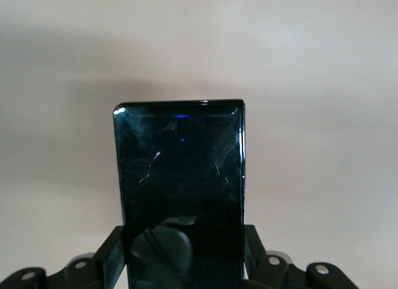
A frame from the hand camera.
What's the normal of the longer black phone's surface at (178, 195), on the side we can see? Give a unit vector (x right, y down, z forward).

(-0.02, 0.16, -0.99)

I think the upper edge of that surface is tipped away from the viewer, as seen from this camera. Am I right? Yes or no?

no

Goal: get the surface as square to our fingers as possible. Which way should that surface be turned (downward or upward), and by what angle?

turn it 4° up

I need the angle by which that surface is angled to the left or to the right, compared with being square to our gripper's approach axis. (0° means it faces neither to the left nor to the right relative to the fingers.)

0°

